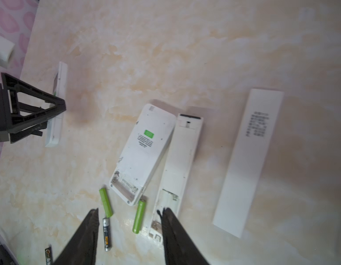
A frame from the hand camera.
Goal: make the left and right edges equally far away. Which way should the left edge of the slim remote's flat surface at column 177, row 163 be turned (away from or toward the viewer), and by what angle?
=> turn it toward the viewer by 12°
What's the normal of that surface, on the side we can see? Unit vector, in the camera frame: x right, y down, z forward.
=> [-0.26, -0.16, -0.95]
